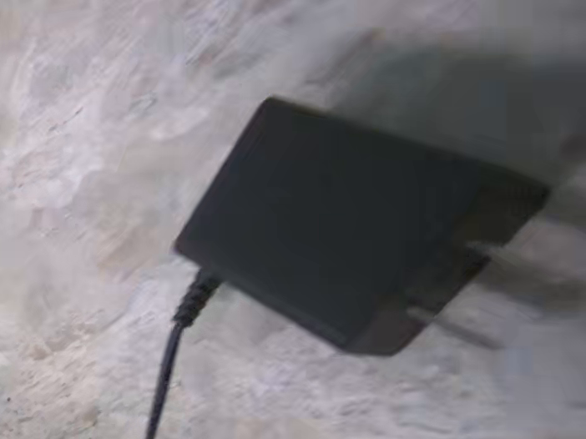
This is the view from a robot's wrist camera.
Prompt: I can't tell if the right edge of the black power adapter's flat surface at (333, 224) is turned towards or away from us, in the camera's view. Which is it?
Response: towards us

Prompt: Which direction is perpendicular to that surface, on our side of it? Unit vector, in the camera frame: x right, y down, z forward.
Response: x=-0.43, y=-0.26, z=-0.87

